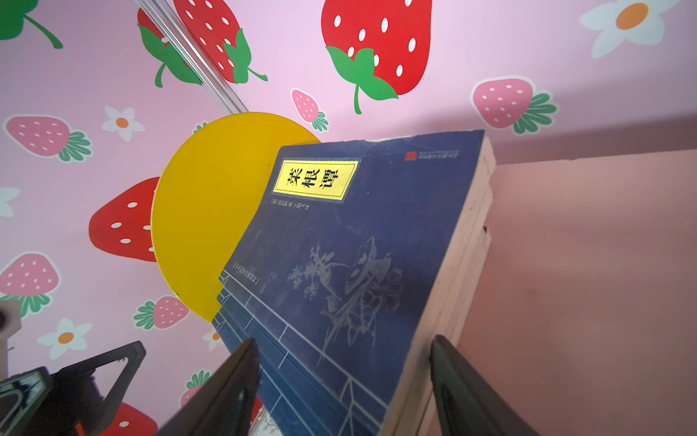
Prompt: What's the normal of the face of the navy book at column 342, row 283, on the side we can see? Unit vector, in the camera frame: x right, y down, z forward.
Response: x=-0.61, y=-0.44, z=-0.66

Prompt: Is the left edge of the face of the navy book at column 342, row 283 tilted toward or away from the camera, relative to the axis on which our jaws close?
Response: Away.

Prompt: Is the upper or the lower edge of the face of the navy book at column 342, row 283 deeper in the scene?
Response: Upper.

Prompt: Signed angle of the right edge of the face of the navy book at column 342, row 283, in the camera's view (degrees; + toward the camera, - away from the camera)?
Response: 40

